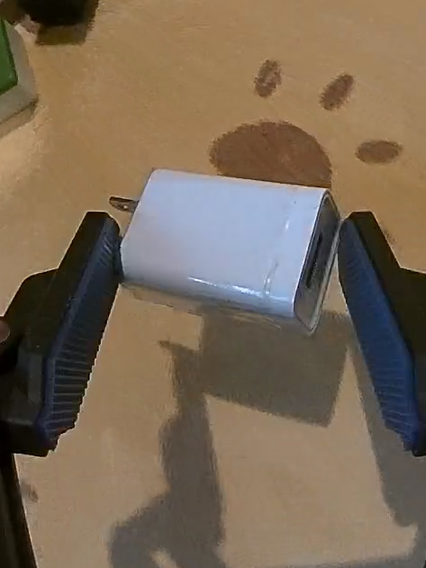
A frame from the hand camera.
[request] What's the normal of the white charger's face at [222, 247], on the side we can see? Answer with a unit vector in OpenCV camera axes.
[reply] (-0.25, -0.10, -0.96)
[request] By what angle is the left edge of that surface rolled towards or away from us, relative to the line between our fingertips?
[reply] 12 degrees away
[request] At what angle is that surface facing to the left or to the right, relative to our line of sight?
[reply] 13 degrees left
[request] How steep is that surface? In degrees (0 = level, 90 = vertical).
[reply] 5 degrees
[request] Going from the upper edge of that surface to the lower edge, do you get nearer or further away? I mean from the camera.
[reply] Nearer
